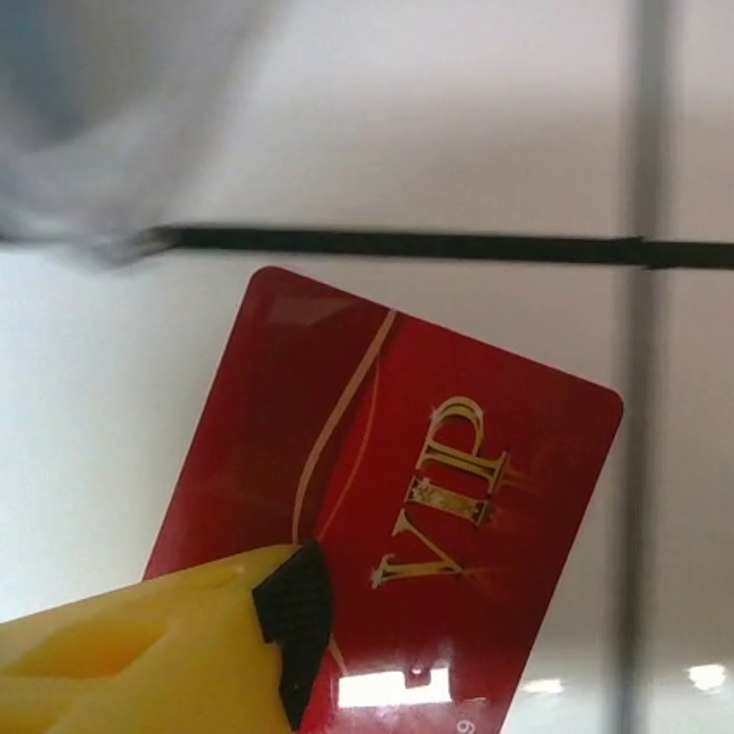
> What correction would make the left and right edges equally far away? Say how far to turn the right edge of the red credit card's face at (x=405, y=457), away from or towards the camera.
Turn it away from the camera by 5°
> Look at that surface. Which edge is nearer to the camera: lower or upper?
Upper
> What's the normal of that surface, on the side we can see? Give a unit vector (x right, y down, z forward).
x=-0.15, y=0.13, z=-0.98
